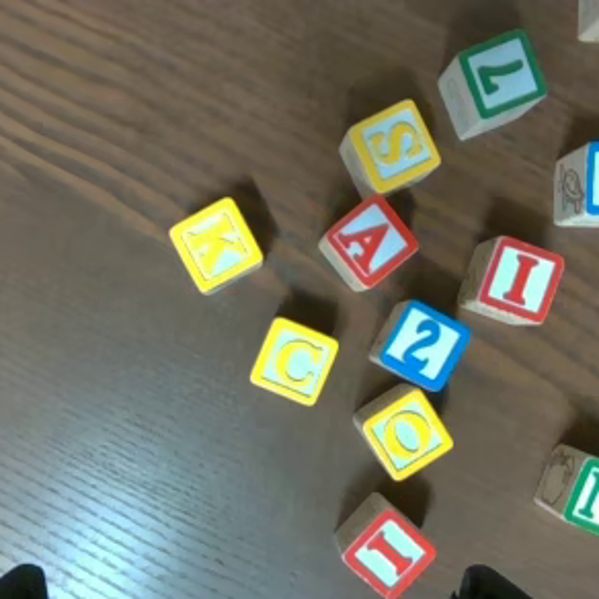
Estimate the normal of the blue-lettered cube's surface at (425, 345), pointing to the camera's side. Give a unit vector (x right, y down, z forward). x=0.06, y=-0.06, z=-1.00
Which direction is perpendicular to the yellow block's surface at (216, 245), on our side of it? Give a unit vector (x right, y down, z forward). x=0.07, y=-0.04, z=-1.00
